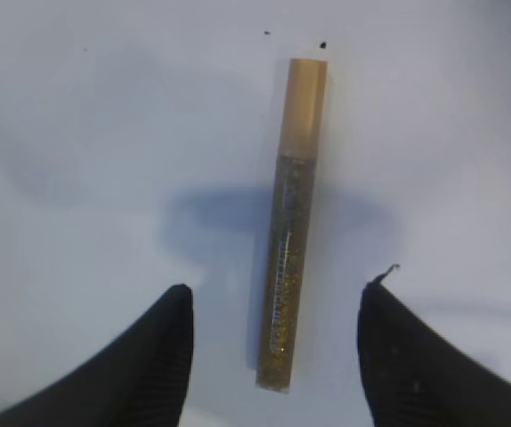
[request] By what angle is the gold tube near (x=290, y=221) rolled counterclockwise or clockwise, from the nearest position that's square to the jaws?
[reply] 4° clockwise.
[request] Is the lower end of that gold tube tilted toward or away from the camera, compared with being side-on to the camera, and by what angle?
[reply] 23° away from the camera.
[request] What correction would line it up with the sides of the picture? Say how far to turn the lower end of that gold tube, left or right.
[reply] Turn it 6° right.
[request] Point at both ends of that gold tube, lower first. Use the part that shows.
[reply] (x=274, y=390) and (x=306, y=59)
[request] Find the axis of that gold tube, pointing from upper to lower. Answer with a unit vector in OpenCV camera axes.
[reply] [-0.07, 0.94, 0.33]
